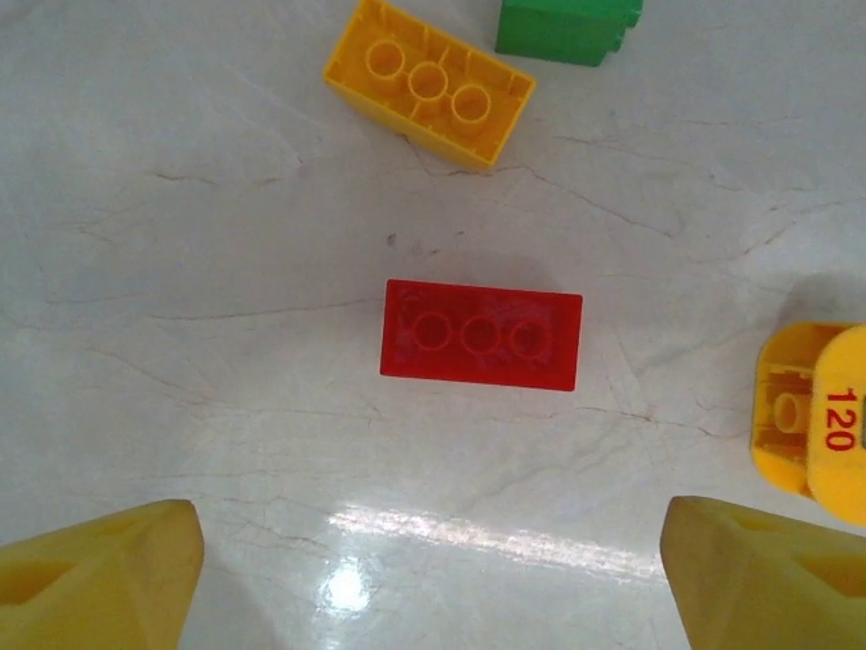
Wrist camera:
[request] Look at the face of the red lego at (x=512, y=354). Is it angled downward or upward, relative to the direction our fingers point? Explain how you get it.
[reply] Normal (right, down, forward): x=-0.03, y=0.03, z=-1.00
Fingers: x=-0.02, y=-0.44, z=0.90
Result: Upward
